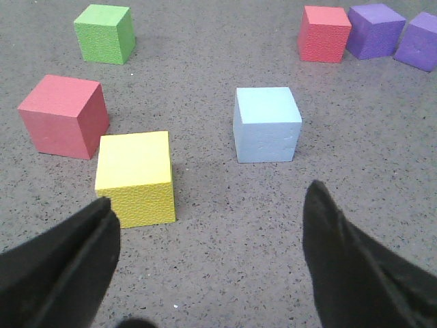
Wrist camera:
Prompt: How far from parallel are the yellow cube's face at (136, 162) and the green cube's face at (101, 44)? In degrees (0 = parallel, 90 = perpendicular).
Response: 89°.

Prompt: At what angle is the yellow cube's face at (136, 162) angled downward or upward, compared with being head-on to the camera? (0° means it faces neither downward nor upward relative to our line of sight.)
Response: 42° up.

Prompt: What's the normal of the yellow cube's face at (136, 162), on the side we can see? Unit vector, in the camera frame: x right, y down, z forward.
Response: [0.03, -0.66, -0.75]

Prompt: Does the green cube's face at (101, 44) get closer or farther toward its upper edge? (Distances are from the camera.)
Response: Closer.

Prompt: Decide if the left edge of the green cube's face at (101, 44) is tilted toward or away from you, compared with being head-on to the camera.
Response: Away.

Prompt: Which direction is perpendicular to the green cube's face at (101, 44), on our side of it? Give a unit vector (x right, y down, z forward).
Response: [-0.11, 0.75, -0.65]

